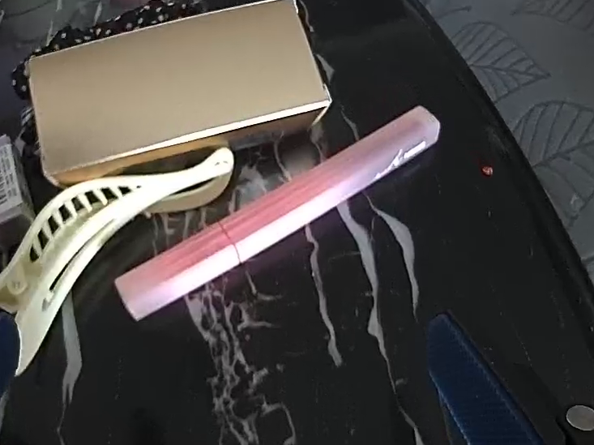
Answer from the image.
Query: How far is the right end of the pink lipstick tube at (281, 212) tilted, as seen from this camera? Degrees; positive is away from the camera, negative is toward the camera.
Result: 17
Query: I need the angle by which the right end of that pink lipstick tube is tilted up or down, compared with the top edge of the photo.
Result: up by 30°
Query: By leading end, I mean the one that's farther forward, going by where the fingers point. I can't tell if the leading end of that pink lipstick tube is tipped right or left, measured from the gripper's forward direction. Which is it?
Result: right
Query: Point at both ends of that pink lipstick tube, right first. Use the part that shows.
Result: (436, 118) and (123, 302)
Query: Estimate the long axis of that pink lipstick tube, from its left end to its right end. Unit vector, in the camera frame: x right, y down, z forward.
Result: x=0.83, y=-0.49, z=0.27
